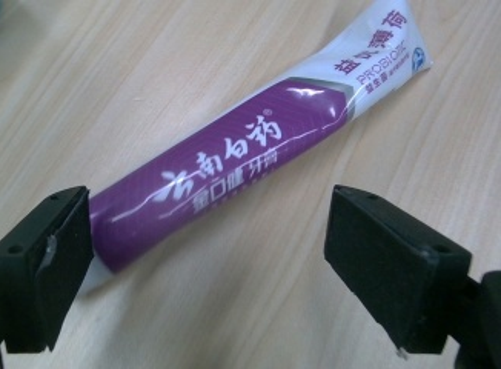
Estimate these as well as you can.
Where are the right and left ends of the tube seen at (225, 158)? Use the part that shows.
(422, 25) and (65, 266)
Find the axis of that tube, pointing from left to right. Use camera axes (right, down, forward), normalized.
[0.75, -0.55, 0.37]
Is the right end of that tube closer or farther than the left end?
farther
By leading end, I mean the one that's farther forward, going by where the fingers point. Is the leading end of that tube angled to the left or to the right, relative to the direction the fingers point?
to the right
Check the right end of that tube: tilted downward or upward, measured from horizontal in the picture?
upward
